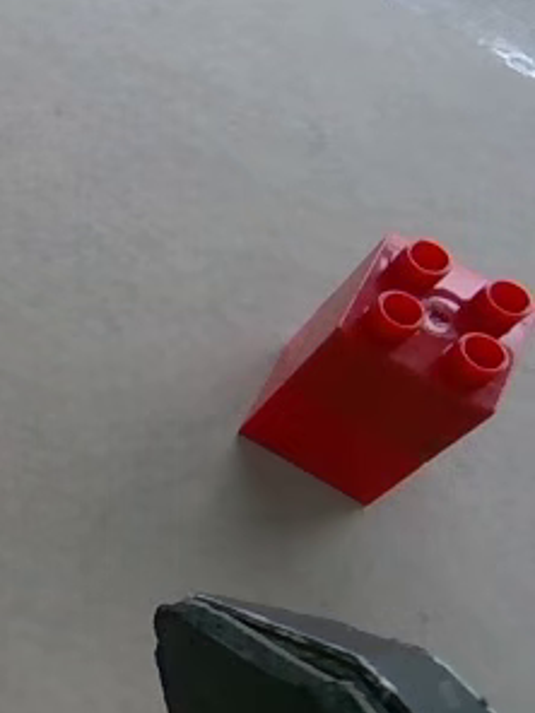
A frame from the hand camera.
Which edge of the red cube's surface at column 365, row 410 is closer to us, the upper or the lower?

the upper edge

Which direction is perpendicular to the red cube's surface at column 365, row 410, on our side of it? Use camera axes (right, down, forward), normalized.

x=-0.31, y=0.56, z=-0.77

